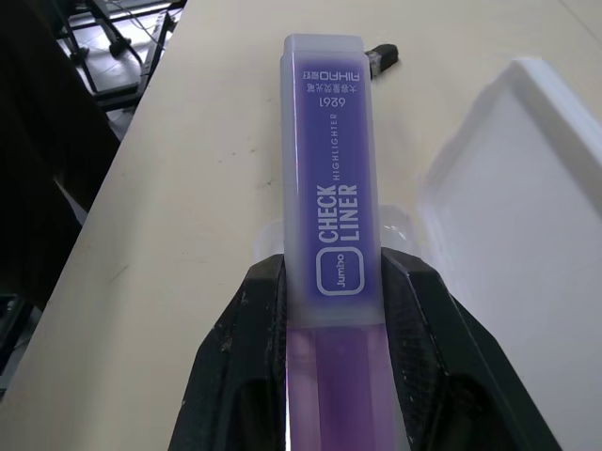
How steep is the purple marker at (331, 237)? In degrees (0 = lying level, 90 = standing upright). 30 deg
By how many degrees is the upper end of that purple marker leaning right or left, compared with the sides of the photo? Left by 3 deg
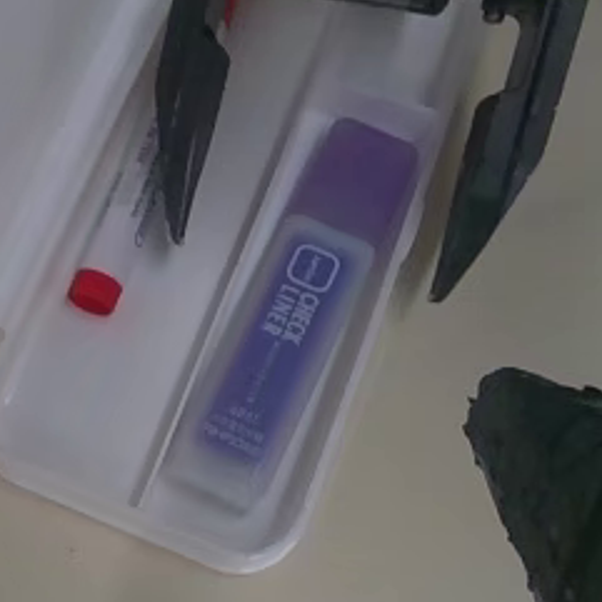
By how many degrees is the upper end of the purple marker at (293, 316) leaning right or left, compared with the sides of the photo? Right by 26 deg
